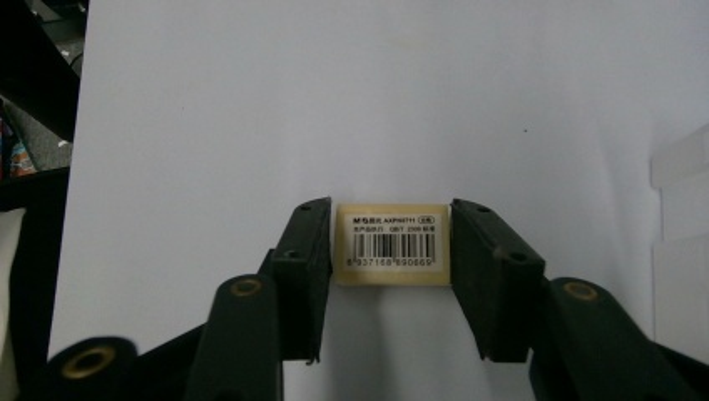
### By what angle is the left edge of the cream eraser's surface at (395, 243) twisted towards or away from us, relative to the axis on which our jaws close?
Away by 5 degrees.

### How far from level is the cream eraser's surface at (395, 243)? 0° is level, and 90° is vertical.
3 degrees.

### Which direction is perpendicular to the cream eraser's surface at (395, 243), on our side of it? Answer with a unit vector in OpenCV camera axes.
x=-0.07, y=-0.21, z=-0.97

